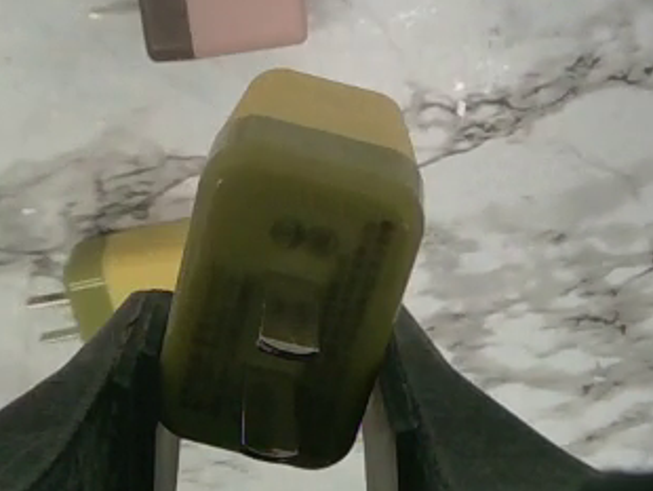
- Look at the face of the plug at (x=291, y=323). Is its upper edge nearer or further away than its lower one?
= nearer
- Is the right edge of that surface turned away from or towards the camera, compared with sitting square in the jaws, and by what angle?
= towards by 3°
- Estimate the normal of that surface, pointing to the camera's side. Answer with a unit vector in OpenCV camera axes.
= [-0.03, 0.38, -0.93]
